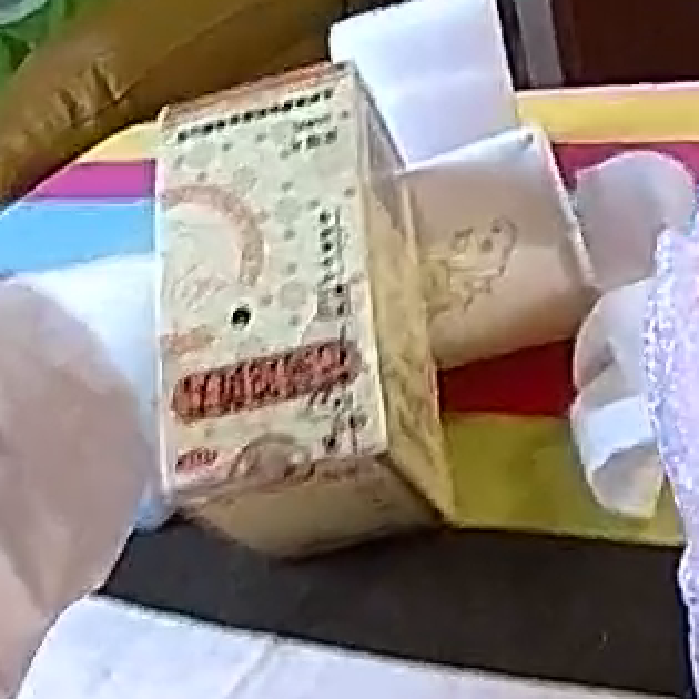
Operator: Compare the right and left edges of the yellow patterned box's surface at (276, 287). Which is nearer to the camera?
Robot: right
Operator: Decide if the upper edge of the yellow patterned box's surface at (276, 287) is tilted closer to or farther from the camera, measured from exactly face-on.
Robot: farther
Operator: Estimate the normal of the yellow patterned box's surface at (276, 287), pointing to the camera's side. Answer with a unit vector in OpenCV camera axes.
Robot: [-0.33, -0.43, -0.84]
